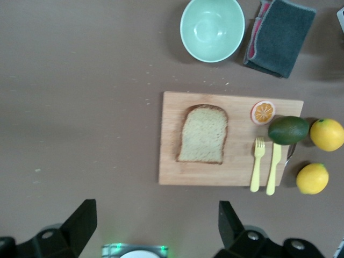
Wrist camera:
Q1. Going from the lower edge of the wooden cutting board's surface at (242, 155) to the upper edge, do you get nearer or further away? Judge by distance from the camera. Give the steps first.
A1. Normal (right, down, forward): x=0.06, y=0.34, z=-0.94
Result: nearer

